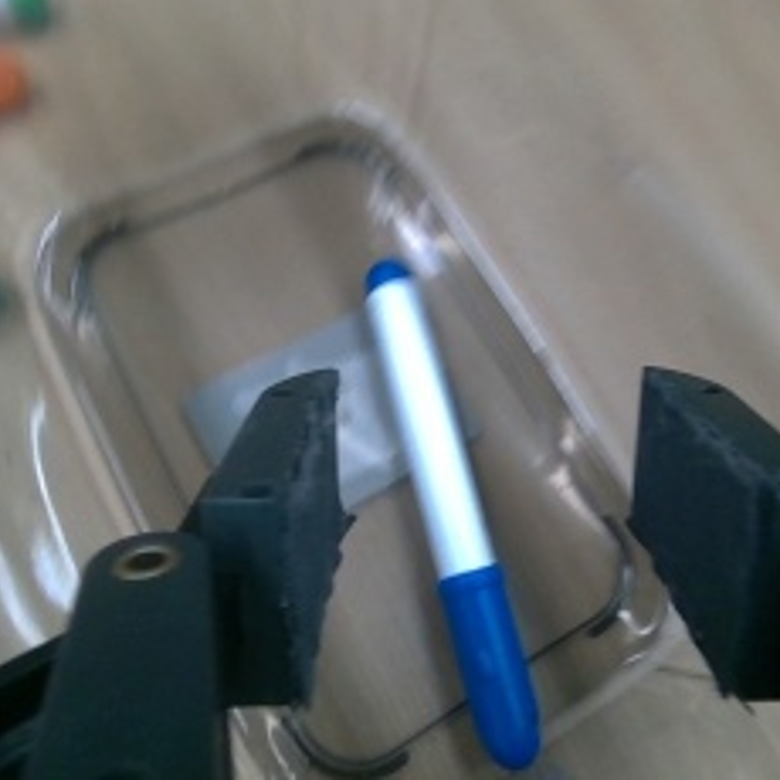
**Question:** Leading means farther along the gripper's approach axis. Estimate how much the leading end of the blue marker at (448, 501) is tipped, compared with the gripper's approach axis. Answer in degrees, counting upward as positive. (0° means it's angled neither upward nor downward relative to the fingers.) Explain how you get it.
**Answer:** Ends: upper (384, 261); lower (520, 769)
Axis, lower to upper (right, down, forward): (-0.24, -0.94, 0.26)
Fingers: (0.04, -0.33, 0.94)
Result: 56

